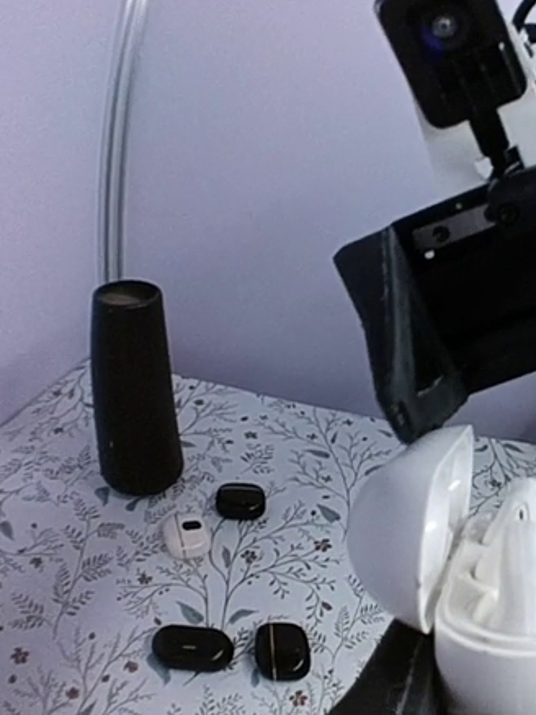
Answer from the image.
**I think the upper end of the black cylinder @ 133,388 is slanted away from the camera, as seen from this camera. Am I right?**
No.

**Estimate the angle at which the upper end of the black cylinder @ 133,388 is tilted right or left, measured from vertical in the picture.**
Left by 7°.

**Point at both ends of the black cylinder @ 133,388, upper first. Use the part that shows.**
124,279 and 149,495

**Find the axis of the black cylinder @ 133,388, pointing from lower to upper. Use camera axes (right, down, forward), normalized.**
(0.01, -0.91, -0.41)

